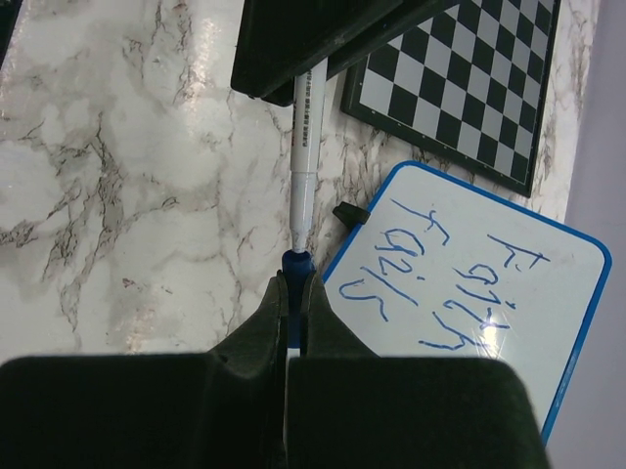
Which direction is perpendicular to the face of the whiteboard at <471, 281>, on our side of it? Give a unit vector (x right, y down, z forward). [-0.10, -0.43, -0.90]
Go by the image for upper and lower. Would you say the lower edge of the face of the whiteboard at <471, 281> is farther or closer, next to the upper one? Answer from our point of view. closer
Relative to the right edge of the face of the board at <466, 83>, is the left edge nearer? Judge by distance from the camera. yes
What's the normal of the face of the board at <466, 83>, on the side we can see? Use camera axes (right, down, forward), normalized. [0.50, 0.03, -0.87]
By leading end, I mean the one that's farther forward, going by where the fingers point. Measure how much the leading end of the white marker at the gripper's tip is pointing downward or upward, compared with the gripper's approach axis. up by 55°
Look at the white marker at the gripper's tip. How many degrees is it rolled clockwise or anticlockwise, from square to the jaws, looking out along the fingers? clockwise by 6°
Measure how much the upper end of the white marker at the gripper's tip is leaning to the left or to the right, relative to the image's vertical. right by 4°
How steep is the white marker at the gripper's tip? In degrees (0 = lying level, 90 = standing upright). 13°
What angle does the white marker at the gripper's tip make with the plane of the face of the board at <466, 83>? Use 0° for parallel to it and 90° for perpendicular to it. 13°
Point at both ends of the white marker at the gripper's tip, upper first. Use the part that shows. <312, 57> and <298, 252>
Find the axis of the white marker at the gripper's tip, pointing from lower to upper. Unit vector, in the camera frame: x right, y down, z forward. [0.08, -0.96, -0.25]
